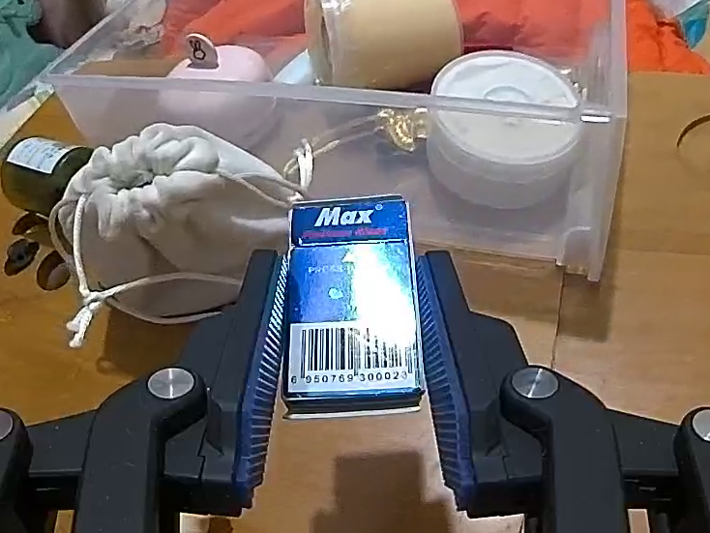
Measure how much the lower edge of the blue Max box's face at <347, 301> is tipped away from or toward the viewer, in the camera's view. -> toward by 30 deg
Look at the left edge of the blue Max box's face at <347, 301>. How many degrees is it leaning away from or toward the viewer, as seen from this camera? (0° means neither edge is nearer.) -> away by 3 deg
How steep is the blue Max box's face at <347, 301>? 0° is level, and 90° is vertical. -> 10 deg
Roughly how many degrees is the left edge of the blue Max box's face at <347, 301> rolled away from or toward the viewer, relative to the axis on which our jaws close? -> away by 3 deg
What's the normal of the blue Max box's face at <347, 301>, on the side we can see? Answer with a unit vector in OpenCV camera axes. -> (-0.04, -0.54, -0.84)
